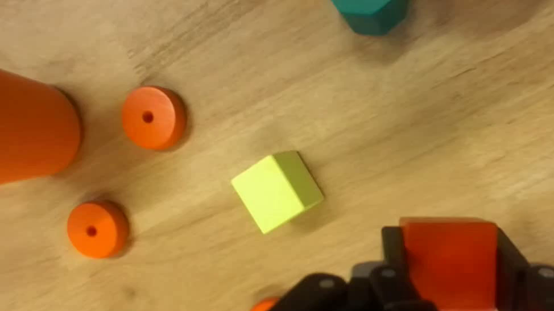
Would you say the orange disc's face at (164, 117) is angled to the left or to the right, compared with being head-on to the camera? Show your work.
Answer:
Normal (right, down, forward): x=-0.35, y=0.02, z=-0.94
Result: Left.
